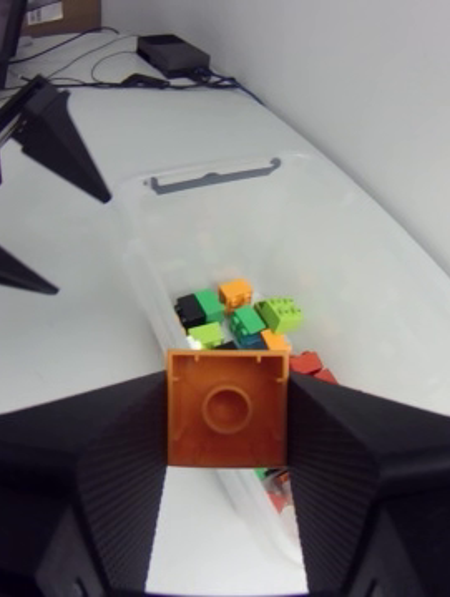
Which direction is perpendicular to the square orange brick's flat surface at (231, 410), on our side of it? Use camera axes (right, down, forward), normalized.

x=-0.03, y=-0.12, z=-0.99

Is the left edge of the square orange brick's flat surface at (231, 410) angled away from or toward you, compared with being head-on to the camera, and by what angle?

0°.

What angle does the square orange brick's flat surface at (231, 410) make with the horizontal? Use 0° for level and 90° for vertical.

31°.

